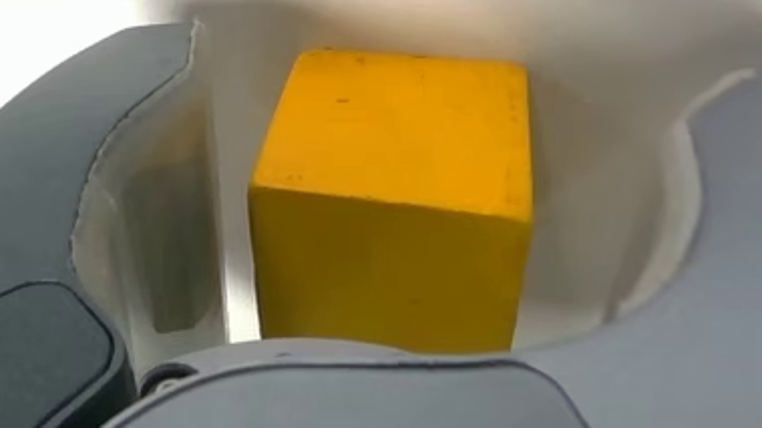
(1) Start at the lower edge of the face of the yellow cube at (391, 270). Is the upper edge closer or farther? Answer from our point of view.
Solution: Closer.
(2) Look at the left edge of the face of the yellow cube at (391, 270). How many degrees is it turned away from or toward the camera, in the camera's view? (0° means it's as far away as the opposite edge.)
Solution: 5° away from the camera.
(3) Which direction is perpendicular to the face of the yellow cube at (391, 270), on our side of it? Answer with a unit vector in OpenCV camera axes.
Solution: x=-0.07, y=0.57, z=-0.82
